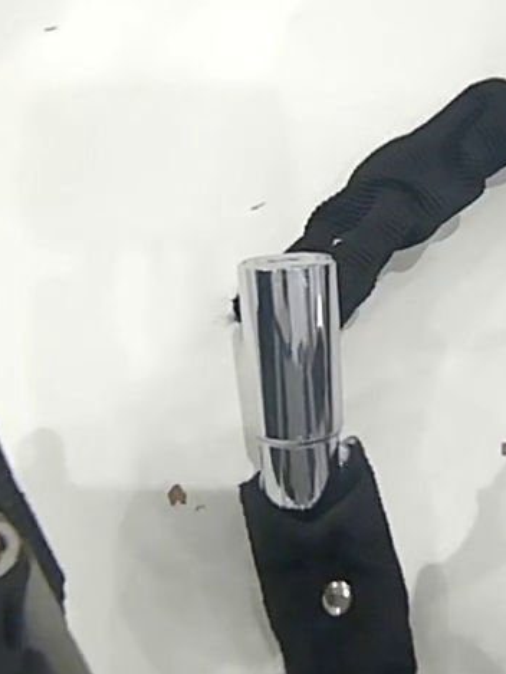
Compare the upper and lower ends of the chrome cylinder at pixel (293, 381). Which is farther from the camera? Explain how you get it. Ends: upper (281, 253); lower (306, 509)
Axis, lower to upper (right, down, forward): x=-0.11, y=-0.97, z=-0.22
Result: The lower end.
